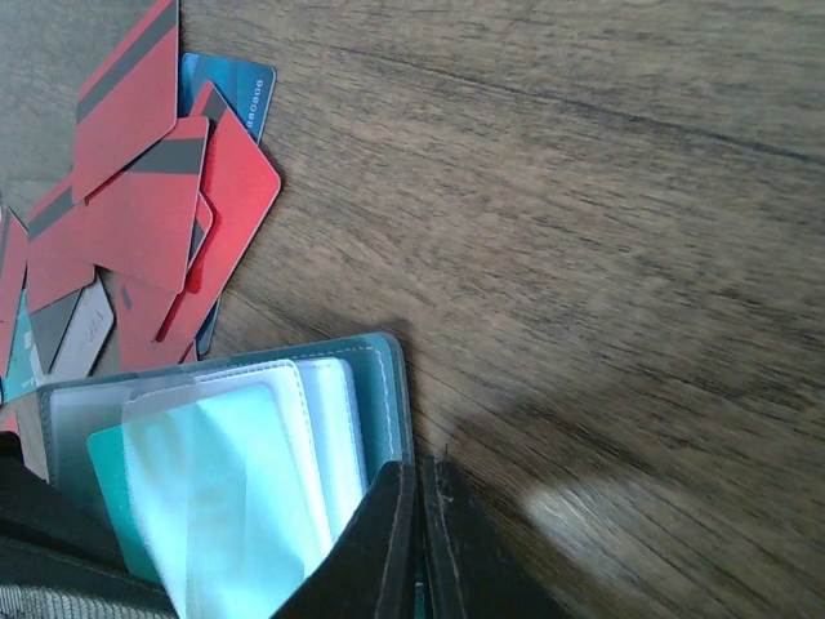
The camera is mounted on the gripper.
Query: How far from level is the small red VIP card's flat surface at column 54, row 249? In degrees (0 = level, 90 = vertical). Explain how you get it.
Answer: Normal (right, down, forward): (-0.62, -0.04, -0.78)
Up: (-0.61, -0.03, -0.80)
Result: 1°
